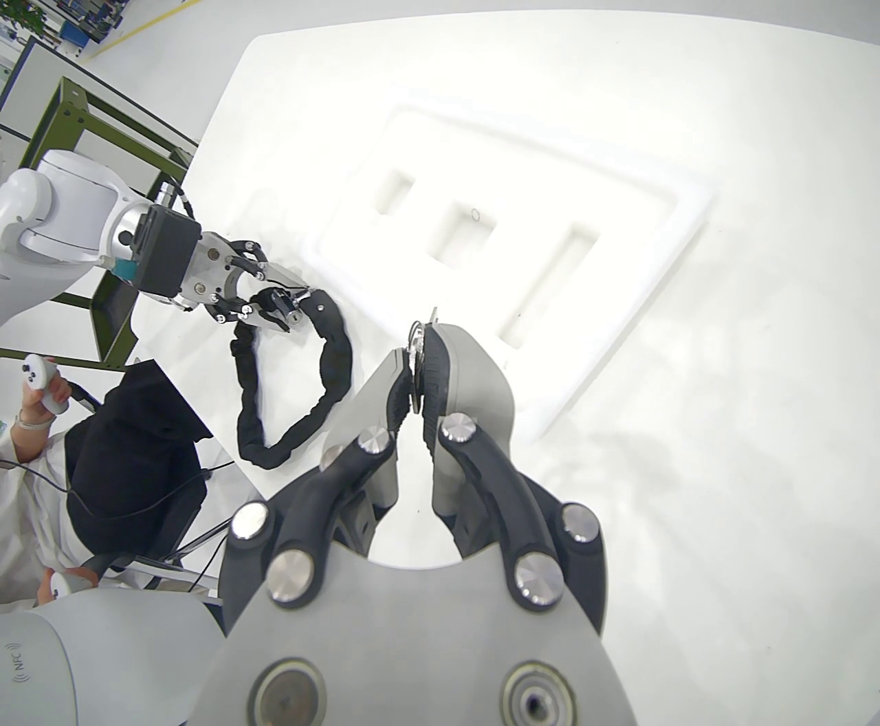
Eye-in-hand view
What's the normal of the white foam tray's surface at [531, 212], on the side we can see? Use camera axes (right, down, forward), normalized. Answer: (-0.44, -0.10, -0.89)
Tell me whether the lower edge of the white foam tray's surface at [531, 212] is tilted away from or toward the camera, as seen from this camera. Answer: toward
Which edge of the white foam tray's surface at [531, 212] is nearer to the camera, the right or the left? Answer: the right edge
